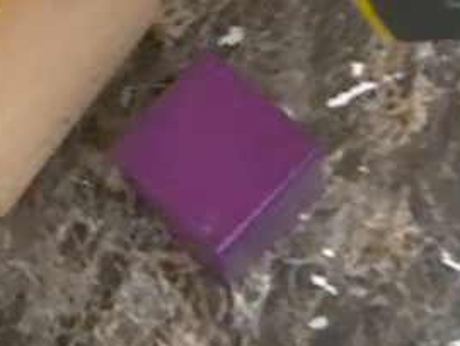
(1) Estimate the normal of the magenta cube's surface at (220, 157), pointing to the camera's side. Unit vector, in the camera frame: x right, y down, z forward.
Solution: (-0.04, -0.22, -0.98)
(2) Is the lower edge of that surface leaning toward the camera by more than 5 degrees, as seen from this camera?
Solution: yep
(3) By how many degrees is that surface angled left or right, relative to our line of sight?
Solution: left by 3 degrees
